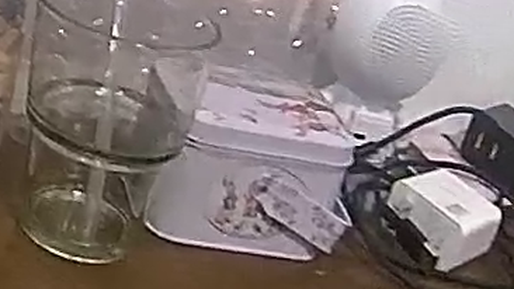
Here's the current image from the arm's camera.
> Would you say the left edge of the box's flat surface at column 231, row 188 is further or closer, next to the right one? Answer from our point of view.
Closer.
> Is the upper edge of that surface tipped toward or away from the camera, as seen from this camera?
Toward.
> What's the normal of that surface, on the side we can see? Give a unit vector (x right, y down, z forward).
x=0.31, y=0.38, z=-0.87
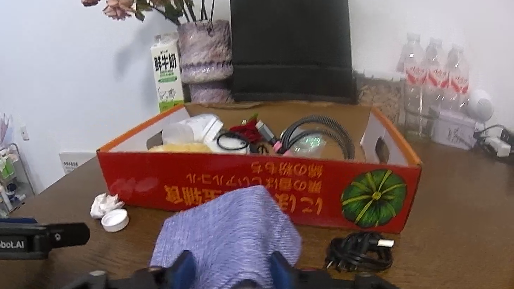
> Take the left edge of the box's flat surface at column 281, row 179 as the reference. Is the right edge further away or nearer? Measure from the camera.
Nearer.
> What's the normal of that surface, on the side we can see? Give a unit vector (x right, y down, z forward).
x=-0.21, y=0.38, z=-0.90
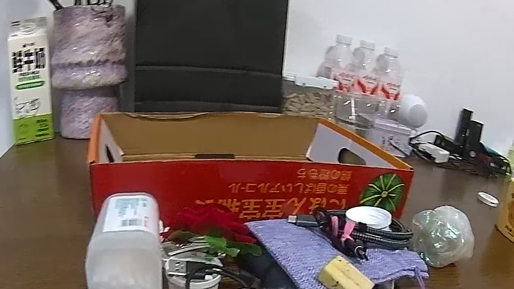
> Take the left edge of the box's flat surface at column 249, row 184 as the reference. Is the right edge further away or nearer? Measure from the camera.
Further away.
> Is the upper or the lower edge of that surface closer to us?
Upper.
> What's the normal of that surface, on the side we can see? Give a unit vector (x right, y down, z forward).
x=0.32, y=0.30, z=-0.90
